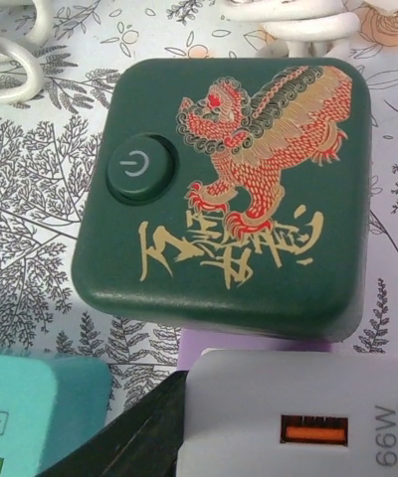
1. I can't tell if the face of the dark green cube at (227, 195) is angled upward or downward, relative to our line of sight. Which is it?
upward
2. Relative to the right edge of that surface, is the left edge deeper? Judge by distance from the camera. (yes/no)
yes
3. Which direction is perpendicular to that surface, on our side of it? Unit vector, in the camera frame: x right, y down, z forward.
[-0.35, -0.26, -0.90]
